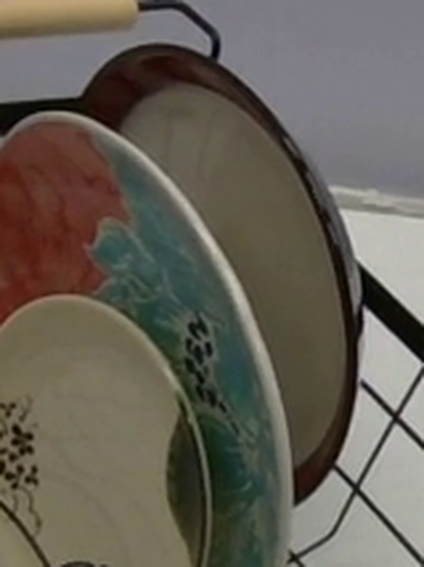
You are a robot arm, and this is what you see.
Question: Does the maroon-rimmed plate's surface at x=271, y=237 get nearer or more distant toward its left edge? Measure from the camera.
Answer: more distant

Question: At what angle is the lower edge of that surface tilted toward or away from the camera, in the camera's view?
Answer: away from the camera by 11°

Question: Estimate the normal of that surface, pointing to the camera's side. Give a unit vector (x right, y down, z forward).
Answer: x=-0.77, y=0.16, z=-0.61

